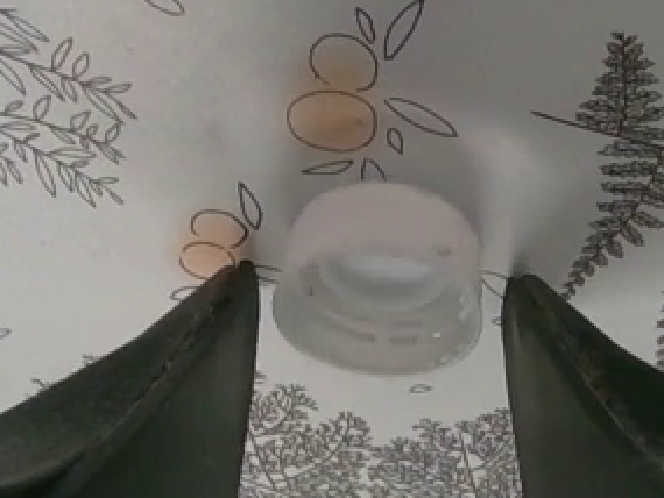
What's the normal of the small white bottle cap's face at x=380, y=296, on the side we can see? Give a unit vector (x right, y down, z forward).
[-0.15, 0.47, -0.87]
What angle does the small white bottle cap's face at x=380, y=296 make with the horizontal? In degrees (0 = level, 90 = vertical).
16 degrees
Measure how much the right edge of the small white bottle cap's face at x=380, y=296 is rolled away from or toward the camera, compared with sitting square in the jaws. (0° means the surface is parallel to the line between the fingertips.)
Toward the camera by 5 degrees
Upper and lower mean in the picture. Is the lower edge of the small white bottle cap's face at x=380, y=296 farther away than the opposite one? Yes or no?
Yes
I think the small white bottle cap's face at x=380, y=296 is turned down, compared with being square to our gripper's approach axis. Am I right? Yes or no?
No
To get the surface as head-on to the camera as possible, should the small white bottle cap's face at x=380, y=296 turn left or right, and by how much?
Turn it right by 7 degrees
